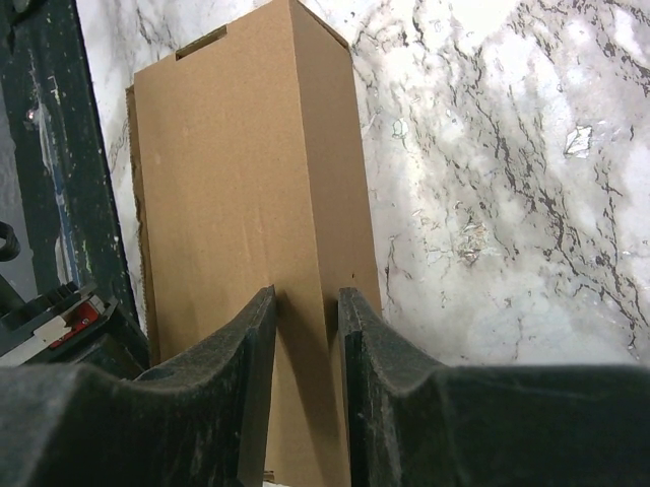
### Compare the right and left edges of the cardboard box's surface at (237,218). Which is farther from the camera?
The left edge

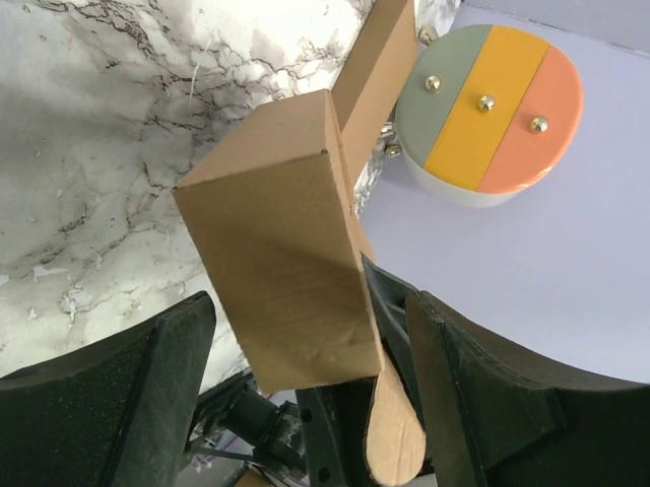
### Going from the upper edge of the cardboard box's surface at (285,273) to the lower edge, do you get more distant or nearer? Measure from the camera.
More distant

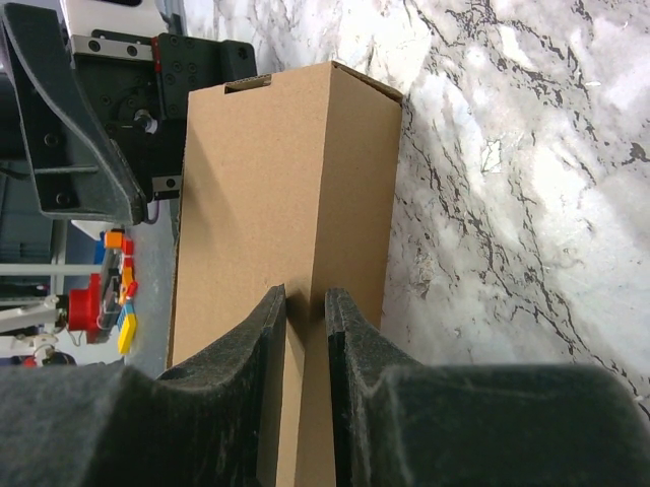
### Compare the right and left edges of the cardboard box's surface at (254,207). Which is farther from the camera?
The left edge

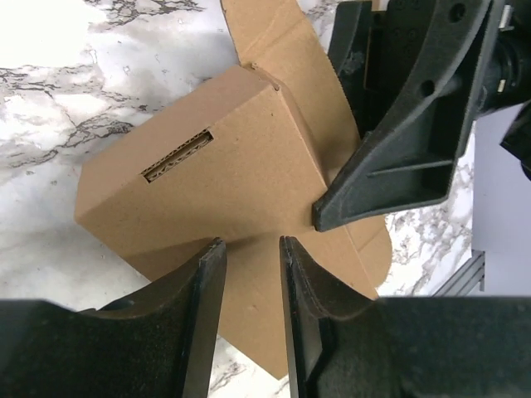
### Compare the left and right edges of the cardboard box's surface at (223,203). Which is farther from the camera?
The right edge

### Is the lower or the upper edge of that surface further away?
The lower edge

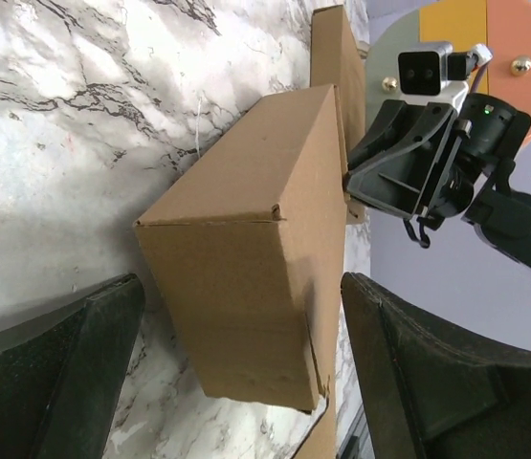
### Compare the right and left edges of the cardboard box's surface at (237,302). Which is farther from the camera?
The left edge

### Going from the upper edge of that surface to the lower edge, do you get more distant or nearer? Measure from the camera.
More distant

